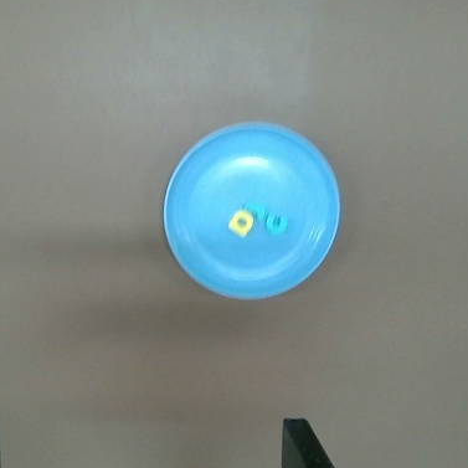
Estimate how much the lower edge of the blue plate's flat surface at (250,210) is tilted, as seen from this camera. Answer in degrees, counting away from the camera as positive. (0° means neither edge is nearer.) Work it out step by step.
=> Normal (right, down, forward): [0.09, 0.19, -0.98]
Result: 8
